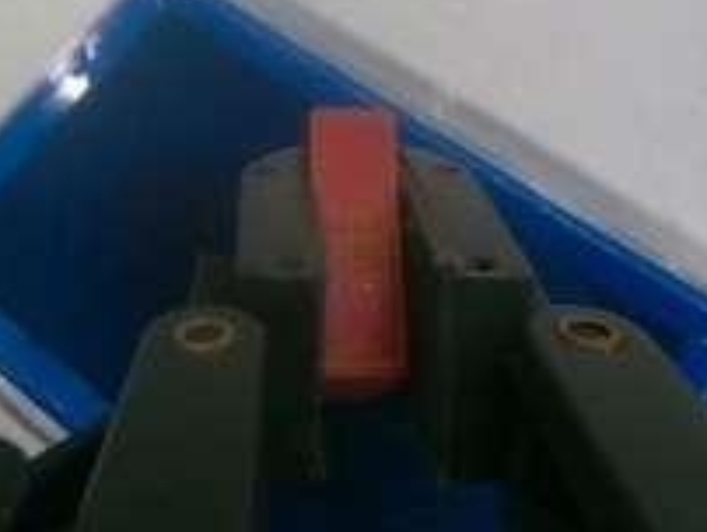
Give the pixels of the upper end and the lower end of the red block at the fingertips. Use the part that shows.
(357, 108) and (367, 397)
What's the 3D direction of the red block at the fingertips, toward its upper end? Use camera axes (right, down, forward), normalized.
[-0.02, -0.95, 0.32]
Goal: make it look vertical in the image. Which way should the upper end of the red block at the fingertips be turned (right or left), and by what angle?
Turn it 2° right
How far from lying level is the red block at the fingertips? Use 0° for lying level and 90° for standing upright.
3°
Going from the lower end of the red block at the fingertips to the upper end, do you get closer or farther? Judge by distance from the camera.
Farther
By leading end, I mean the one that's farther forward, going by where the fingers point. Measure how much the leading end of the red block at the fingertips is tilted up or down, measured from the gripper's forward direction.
47° up
